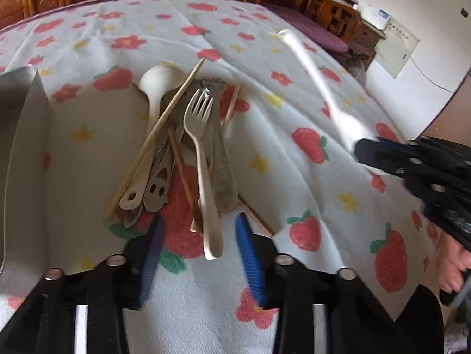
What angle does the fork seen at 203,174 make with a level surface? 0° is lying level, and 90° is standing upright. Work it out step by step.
Ends: upper 191,90; lower 215,259
Axis, lower to upper (right, down, forward): x=-0.21, y=-0.79, z=0.57
Up: x=0.28, y=-0.49, z=-0.82
Result: 8 deg.
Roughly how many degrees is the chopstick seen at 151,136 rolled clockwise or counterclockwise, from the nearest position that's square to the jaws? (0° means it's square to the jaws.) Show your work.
Ends: upper 204,58; lower 105,219
Axis, lower to upper (right, down, forward): x=0.31, y=-0.85, z=0.43
Fingers: x=-0.16, y=-0.32, z=0.93
Result: Clockwise by 29 deg.
